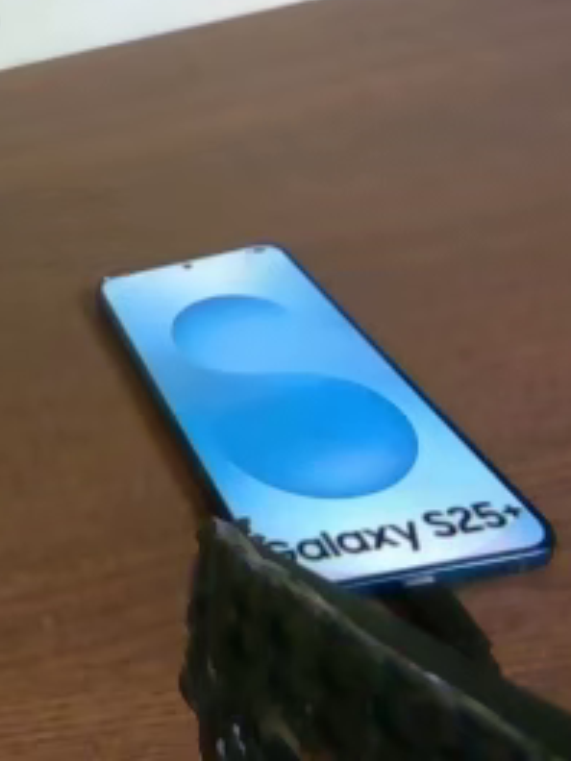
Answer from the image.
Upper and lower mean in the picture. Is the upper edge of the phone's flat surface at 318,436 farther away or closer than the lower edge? farther away
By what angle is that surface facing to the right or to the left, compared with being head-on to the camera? 5° right
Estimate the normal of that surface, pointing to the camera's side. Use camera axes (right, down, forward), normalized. (0.04, -0.75, -0.66)
